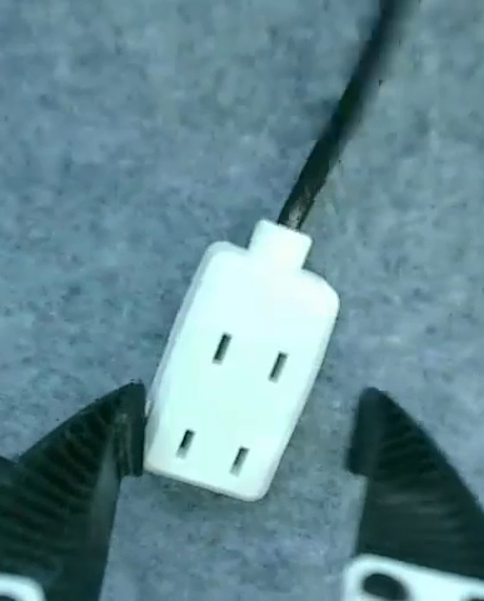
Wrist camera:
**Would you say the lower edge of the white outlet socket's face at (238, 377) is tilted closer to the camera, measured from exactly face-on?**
no

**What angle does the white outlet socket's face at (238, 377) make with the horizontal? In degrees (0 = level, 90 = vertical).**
4°

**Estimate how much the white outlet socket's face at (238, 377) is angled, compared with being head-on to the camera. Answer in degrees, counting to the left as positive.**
2

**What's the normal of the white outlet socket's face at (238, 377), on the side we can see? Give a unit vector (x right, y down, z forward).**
x=-0.02, y=0.18, z=-0.98

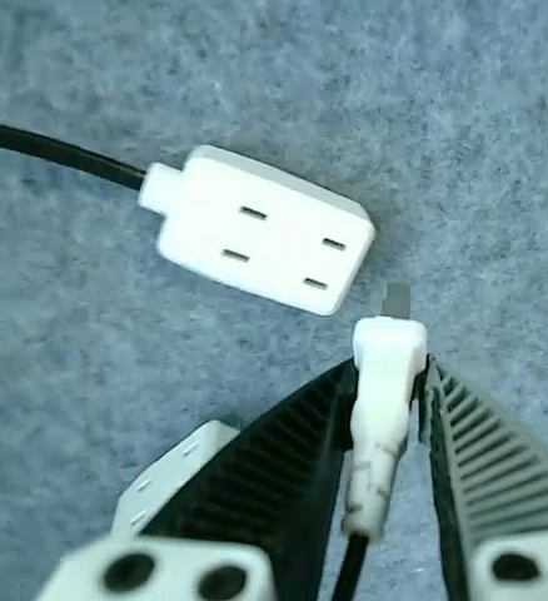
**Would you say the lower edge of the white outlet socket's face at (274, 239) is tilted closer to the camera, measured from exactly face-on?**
no

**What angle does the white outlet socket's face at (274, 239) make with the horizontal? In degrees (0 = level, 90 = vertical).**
3°

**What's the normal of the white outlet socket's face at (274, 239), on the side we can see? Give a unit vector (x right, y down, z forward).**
x=0.01, y=0.40, z=-0.92

